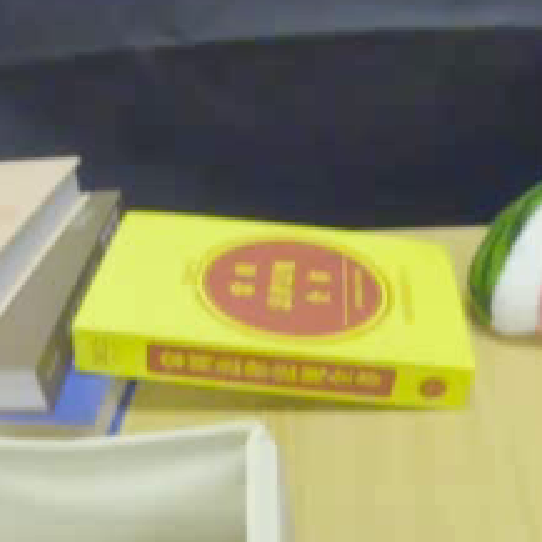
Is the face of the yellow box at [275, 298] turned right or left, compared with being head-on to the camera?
right

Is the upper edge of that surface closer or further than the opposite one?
further

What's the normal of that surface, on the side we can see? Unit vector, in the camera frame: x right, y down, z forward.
(0.10, -0.83, -0.55)

